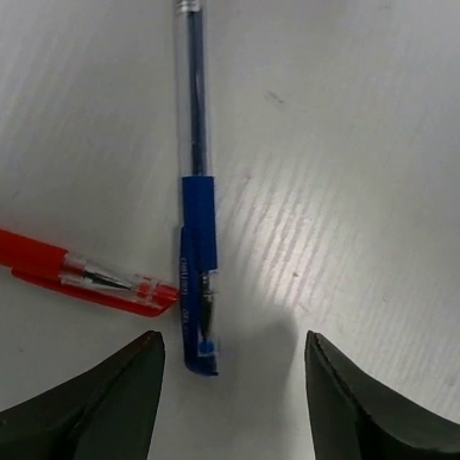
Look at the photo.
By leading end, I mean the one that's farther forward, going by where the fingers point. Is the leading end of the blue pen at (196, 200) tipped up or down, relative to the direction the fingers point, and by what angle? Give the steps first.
Ends: upper (189, 0); lower (202, 375)
Axis, lower to upper (right, down, forward): [-0.03, -1.00, 0.03]
Fingers: [0.04, -0.69, 0.73]
Result: 45° up
